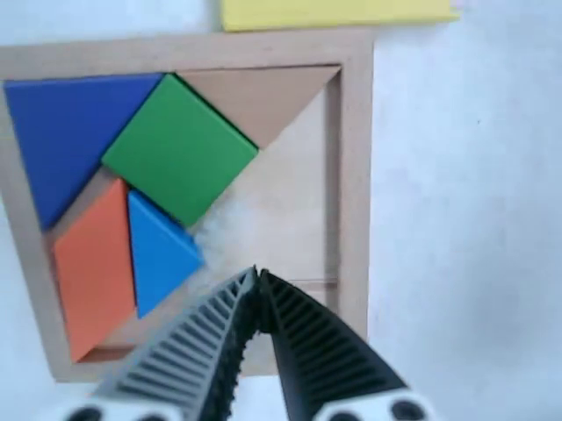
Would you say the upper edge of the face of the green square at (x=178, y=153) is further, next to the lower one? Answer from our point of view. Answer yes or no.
No
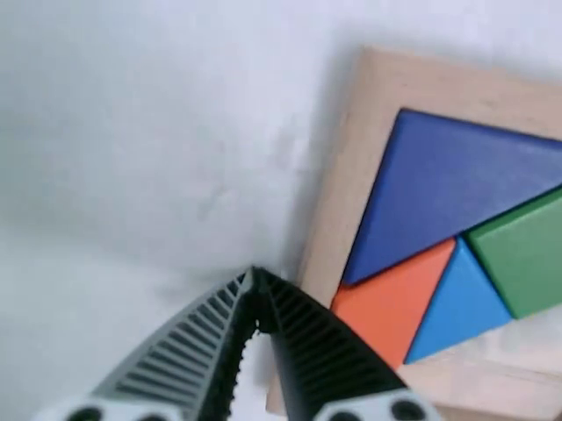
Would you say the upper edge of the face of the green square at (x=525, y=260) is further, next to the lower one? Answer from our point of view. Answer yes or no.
No
